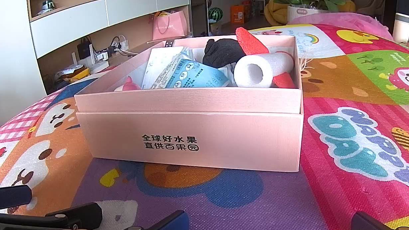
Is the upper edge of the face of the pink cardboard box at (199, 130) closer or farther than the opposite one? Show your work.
Normal (right, down, forward): (-0.28, 0.58, -0.77)
Result: closer
